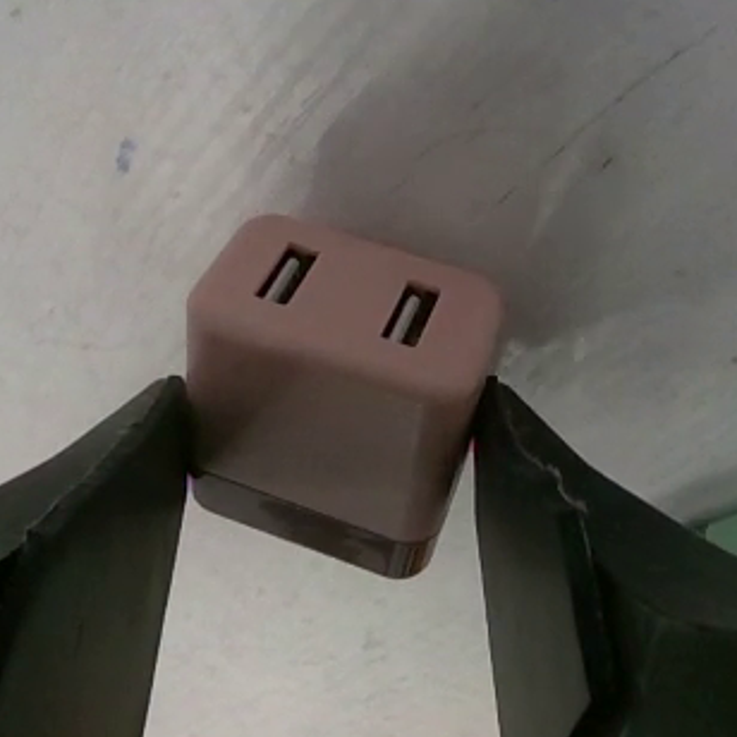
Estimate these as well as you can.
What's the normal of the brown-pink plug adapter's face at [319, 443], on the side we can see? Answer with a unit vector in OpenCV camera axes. x=-0.30, y=0.60, z=-0.74
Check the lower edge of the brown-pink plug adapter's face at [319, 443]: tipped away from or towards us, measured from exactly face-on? Away
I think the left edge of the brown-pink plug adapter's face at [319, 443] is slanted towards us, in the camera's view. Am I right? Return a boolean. False
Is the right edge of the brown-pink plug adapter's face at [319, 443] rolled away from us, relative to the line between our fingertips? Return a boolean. False
